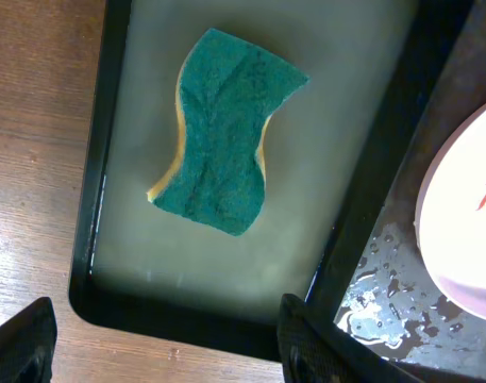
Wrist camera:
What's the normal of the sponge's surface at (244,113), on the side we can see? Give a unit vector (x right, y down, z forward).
x=0.11, y=0.30, z=-0.95

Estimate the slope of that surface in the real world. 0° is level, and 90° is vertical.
2°.

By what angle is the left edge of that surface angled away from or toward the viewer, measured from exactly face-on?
Toward by 7°.

